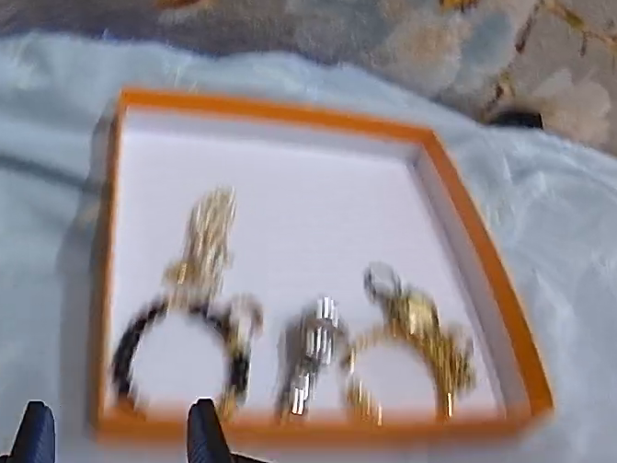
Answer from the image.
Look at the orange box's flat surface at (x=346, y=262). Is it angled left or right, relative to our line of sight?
Right.
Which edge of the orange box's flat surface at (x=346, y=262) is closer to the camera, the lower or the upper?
Lower.
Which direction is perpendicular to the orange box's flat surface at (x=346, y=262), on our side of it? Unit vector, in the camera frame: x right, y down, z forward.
(0.30, -0.69, -0.66)
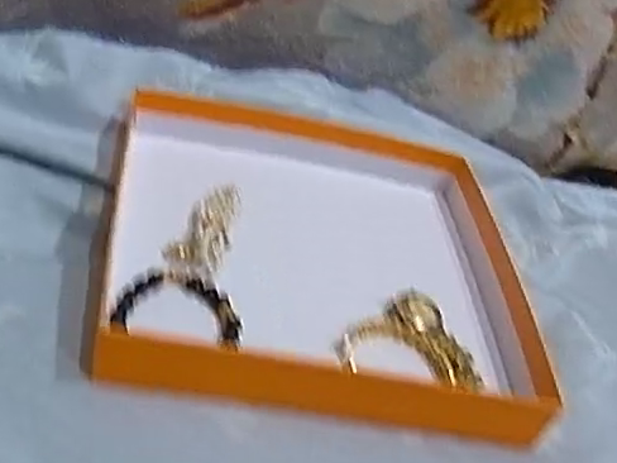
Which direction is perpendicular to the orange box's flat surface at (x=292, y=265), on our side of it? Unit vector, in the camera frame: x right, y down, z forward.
(0.28, -0.78, -0.56)
